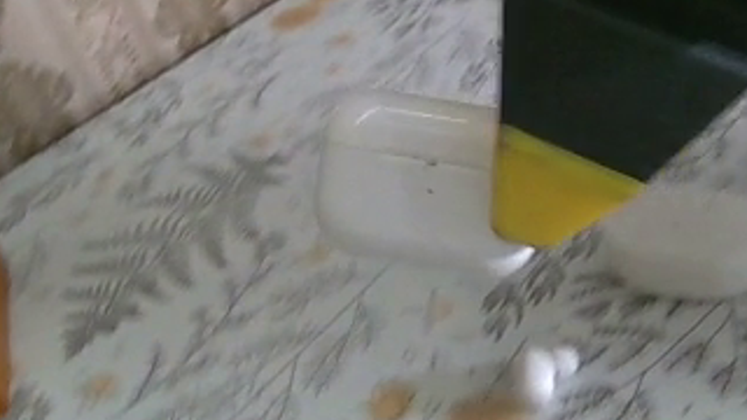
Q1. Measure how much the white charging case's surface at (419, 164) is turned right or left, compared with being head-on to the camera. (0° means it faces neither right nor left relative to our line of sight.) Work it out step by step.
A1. Normal (right, down, forward): (-0.23, 0.50, -0.84)
Result: 12 degrees left

